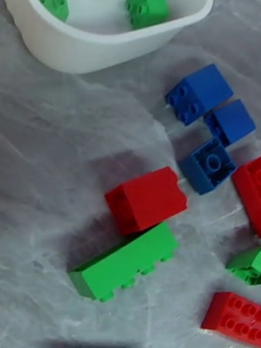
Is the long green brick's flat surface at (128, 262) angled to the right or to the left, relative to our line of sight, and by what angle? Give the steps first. Normal (right, down, forward): (0.41, -0.24, -0.88)
Result: right by 24°
